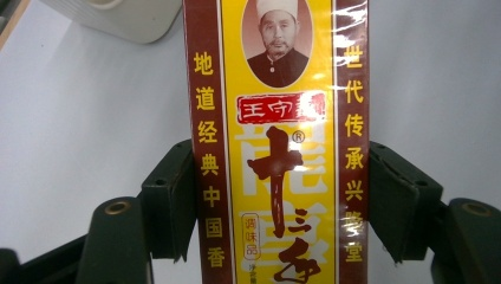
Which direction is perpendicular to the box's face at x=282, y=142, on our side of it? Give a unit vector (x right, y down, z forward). [0.00, 0.09, -1.00]
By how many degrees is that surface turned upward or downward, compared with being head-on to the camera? Down by 5 degrees.
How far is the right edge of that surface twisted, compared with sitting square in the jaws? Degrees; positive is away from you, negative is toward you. 0
